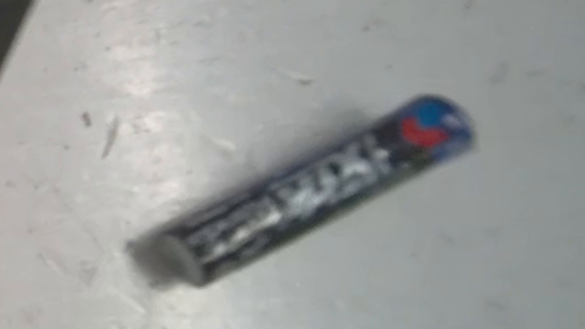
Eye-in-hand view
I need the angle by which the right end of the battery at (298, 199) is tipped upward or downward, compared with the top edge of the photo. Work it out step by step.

Ends: right (464, 113); left (166, 267)
Result: upward by 27°

